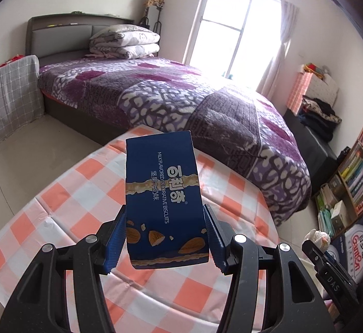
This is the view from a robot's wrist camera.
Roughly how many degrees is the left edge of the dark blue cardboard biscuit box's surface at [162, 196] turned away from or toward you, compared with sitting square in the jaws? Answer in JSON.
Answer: {"direction": "away", "degrees": 3}
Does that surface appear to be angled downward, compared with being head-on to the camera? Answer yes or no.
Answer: No
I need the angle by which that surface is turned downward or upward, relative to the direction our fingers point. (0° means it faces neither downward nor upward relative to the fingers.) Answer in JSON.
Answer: {"direction": "up", "degrees": 39}
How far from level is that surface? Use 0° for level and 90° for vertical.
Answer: 24°
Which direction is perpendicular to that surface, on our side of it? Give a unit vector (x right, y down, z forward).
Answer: [0.05, -0.41, -0.91]
